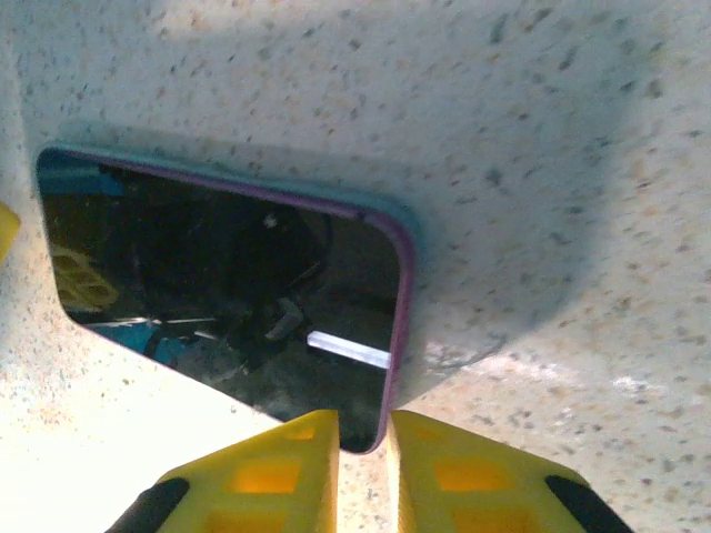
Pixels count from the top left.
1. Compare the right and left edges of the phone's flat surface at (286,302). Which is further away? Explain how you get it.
Normal (right, down, forward): x=-0.43, y=0.31, z=-0.85
Result: left
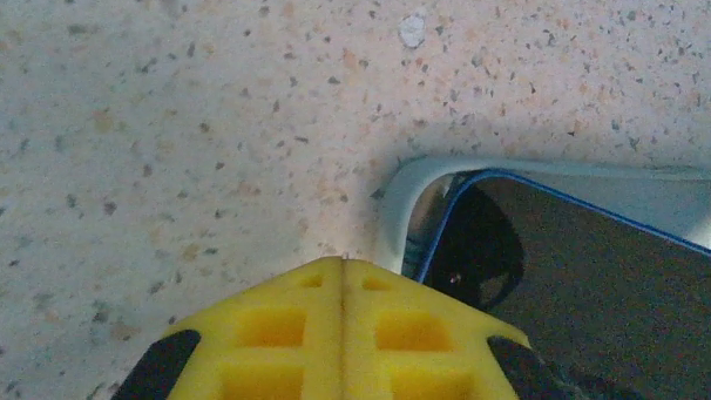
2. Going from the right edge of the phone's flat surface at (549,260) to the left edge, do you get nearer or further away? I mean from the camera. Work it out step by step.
Normal (right, down, forward): x=0.38, y=0.22, z=-0.90
Result: nearer
